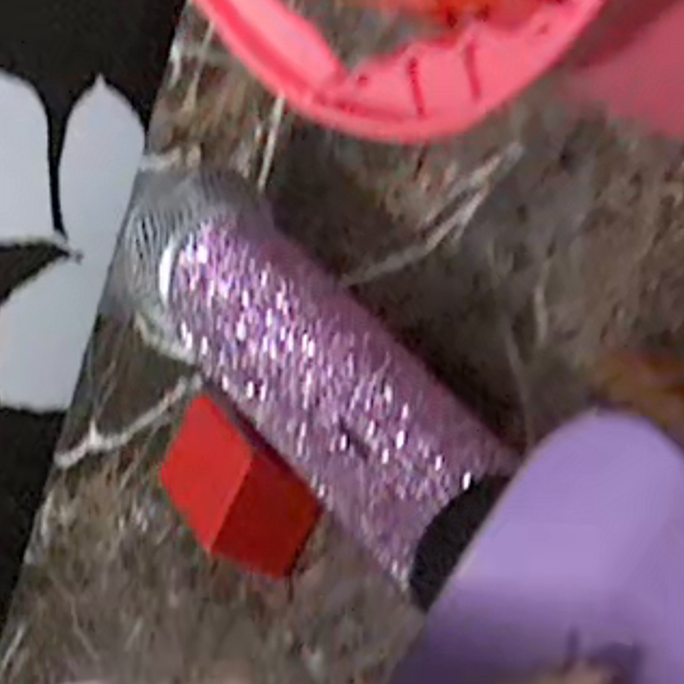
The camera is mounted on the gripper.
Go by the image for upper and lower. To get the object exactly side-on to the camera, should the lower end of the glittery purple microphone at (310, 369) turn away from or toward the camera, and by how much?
Turn it 62° away from the camera
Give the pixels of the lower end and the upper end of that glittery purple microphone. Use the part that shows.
(479, 547) and (135, 186)
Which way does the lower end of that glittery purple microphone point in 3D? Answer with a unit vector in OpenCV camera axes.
(0.39, 0.34, -0.86)
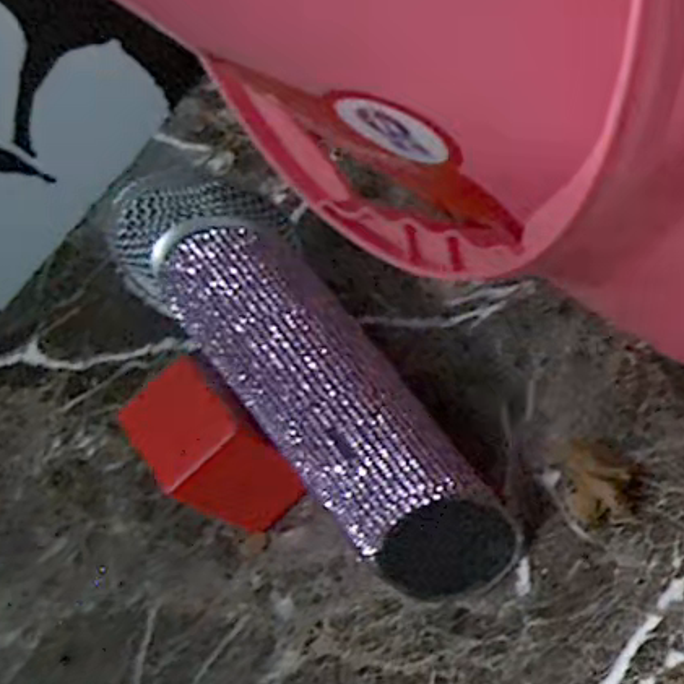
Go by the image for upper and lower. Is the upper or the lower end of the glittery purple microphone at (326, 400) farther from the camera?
Upper
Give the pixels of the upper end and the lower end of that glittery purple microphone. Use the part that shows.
(139, 173) and (480, 588)
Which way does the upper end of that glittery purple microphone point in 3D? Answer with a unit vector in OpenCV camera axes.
(-0.28, -0.43, 0.86)
